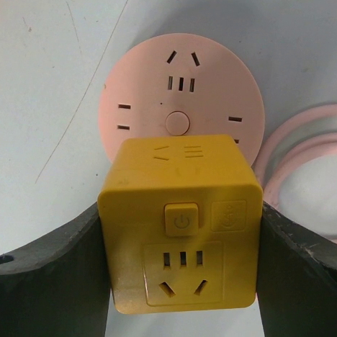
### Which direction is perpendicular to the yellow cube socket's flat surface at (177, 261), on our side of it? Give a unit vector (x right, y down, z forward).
x=-0.02, y=0.27, z=-0.96

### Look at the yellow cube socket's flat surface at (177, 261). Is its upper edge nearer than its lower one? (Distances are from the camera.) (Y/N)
Y

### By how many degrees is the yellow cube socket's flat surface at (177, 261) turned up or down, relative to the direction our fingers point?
Up by 35 degrees

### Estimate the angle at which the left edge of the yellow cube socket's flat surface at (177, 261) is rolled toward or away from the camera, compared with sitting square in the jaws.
Toward by 2 degrees

